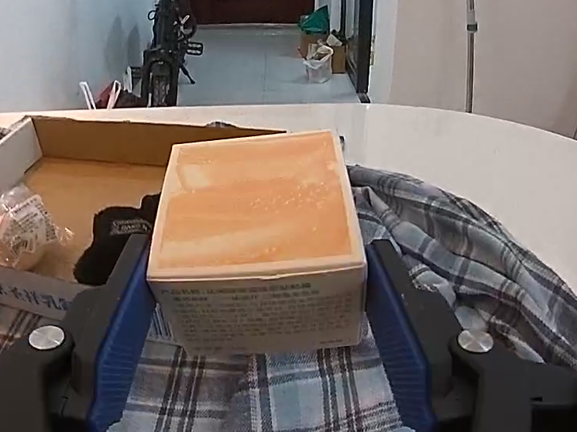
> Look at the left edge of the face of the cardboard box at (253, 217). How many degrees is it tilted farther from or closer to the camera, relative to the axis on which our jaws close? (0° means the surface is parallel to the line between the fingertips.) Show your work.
Normal (right, down, forward): [-0.04, -0.63, -0.77]
Line between the fingertips: [1.00, 0.00, 0.07]
Result: farther by 6 degrees
